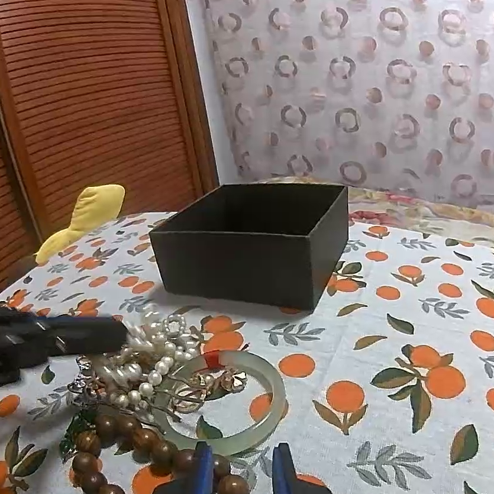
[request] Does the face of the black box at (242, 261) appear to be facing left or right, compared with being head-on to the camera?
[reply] left
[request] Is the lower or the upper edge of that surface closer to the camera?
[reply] upper
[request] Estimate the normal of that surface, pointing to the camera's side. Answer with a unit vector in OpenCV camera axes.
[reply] (-0.41, 0.44, -0.80)
